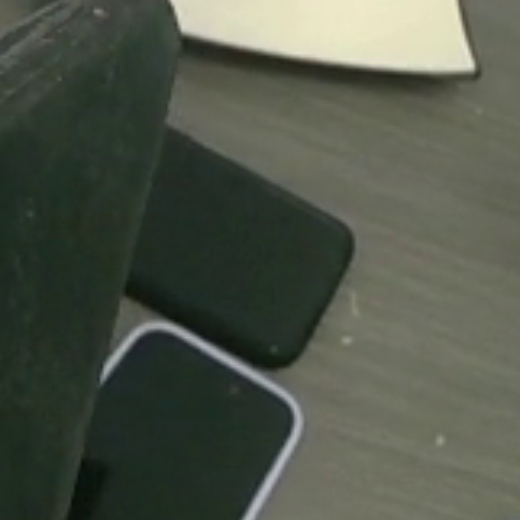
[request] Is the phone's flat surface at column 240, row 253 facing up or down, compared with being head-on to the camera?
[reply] Up.
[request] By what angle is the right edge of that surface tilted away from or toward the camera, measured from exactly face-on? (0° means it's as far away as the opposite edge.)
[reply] 17° away.
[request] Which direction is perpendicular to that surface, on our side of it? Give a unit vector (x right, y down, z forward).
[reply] [0.25, -0.55, -0.80]
